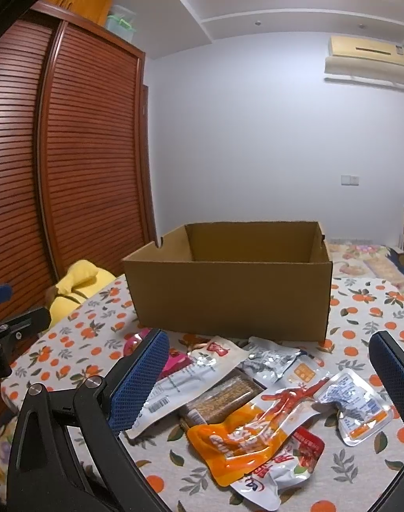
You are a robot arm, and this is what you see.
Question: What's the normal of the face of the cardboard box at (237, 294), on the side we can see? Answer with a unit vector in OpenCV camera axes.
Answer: [-0.36, 0.38, -0.85]

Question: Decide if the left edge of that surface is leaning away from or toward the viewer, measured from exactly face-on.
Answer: away

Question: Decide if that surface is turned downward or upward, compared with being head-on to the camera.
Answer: down

